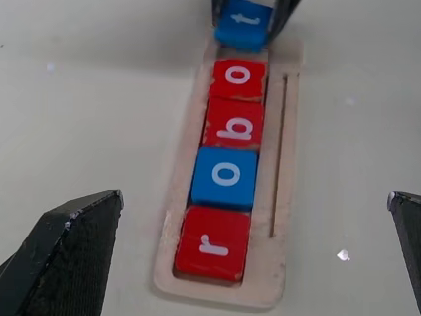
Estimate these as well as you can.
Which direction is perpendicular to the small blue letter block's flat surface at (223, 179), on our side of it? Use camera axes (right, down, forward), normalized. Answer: x=-0.02, y=-0.53, z=-0.85
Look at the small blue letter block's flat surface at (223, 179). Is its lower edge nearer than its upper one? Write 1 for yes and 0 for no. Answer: 1
